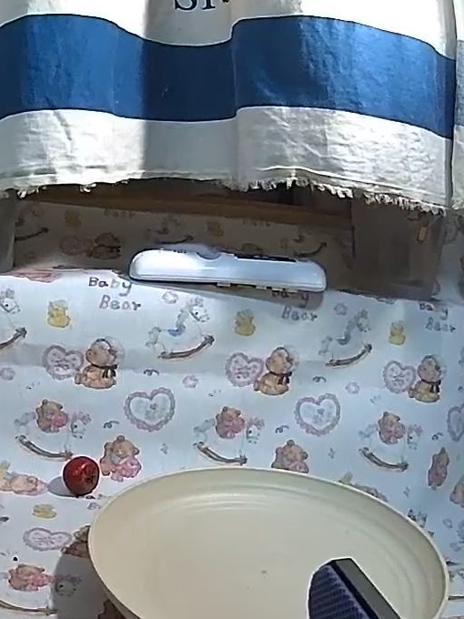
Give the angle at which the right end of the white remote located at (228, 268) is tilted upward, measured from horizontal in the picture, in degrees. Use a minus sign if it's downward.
-5

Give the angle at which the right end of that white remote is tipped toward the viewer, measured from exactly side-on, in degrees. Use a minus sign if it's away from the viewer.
-5

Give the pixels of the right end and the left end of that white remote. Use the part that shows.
(326, 279) and (130, 261)

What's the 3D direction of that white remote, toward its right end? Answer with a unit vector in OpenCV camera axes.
(0.99, 0.08, 0.09)

